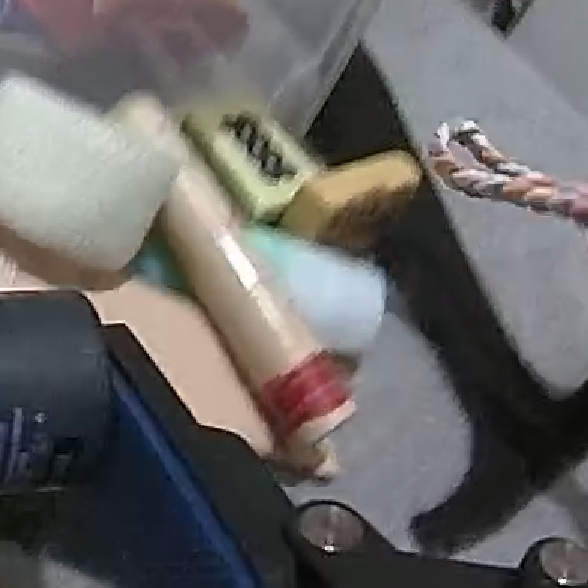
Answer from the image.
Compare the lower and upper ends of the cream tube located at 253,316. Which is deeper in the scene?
The upper end.
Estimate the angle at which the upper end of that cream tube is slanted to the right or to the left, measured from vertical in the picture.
To the left by 31 degrees.
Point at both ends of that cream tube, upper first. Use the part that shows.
162,171 and 337,465
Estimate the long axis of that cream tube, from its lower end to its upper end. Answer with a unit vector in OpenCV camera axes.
[-0.55, -0.82, 0.13]
